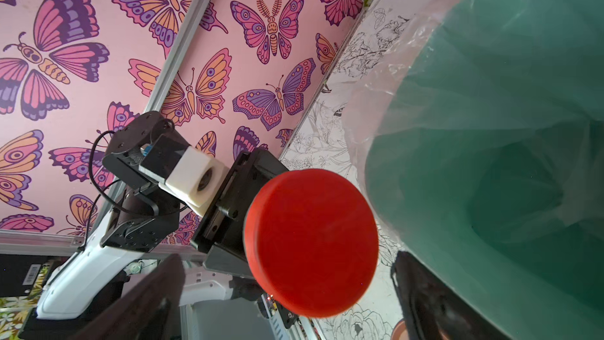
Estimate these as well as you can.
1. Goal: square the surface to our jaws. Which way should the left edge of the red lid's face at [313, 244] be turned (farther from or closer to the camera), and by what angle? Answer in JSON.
{"turn": "farther", "degrees": 13}
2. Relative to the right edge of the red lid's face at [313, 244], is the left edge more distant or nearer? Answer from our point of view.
nearer
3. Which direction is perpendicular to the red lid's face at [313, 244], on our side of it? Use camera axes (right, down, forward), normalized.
x=0.29, y=-0.12, z=-0.95
